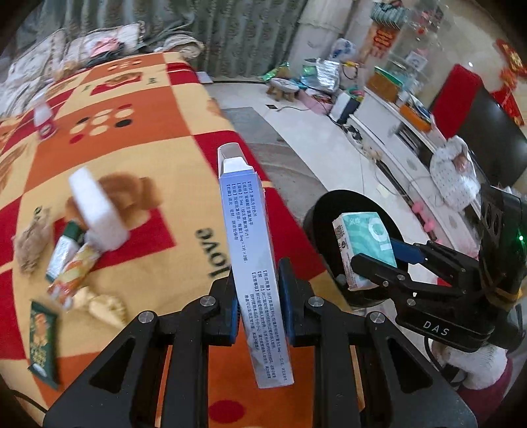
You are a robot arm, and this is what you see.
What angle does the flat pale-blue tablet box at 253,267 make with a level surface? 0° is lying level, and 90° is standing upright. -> 24°.
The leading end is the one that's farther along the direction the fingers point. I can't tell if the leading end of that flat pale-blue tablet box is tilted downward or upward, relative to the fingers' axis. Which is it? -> Upward.
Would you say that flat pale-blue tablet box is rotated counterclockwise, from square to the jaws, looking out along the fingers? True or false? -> True.
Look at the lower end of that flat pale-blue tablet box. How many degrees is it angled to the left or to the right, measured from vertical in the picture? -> 10° to the right.
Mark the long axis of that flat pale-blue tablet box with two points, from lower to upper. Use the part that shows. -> 275,388 and 234,143
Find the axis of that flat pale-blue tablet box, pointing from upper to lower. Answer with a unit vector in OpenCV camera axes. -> (0.16, 0.98, -0.13)
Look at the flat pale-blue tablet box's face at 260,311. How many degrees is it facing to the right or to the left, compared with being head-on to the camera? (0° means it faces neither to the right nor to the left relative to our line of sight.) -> 0°.
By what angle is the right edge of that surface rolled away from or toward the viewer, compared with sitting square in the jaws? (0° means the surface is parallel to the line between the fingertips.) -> 1° toward the viewer.
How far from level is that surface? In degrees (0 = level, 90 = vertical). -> 30°.
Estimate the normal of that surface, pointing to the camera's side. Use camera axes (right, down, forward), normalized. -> (0.01, -0.15, -0.99)
